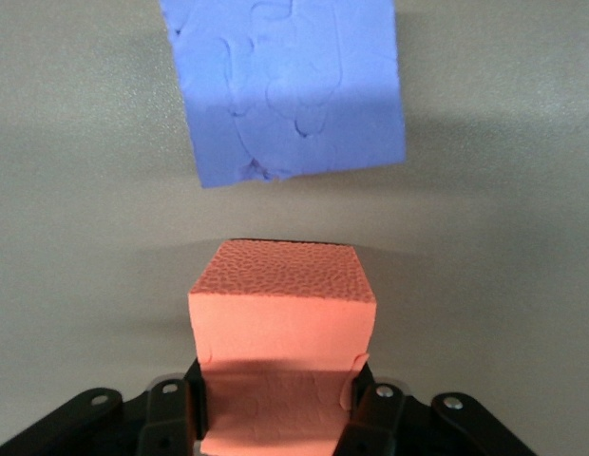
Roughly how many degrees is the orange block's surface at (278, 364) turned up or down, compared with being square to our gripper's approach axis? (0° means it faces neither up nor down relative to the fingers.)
10 deg down

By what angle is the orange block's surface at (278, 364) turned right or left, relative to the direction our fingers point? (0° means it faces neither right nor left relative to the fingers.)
1 deg right

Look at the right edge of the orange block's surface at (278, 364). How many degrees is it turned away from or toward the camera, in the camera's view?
3 deg toward

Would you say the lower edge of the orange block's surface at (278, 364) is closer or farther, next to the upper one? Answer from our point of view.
farther

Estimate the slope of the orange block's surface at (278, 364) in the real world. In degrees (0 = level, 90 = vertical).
1 deg

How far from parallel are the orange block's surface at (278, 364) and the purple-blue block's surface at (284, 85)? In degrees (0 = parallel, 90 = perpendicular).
2 deg

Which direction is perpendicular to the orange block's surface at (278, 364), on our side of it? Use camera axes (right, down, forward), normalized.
(-0.01, 0.26, -0.97)

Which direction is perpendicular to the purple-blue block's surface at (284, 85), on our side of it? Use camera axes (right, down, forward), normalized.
(0.01, 0.25, -0.97)

